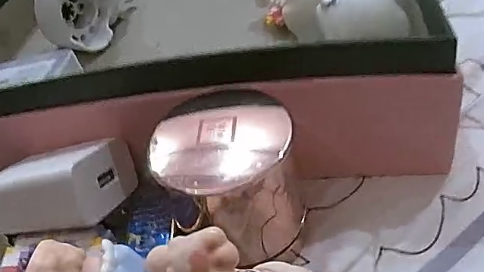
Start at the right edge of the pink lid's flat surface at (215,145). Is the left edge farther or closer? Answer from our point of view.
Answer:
Farther
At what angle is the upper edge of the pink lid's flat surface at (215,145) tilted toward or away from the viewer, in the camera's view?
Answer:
44 degrees away from the viewer
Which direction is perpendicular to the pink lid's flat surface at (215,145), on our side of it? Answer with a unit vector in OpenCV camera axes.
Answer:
[-0.17, -0.70, -0.69]
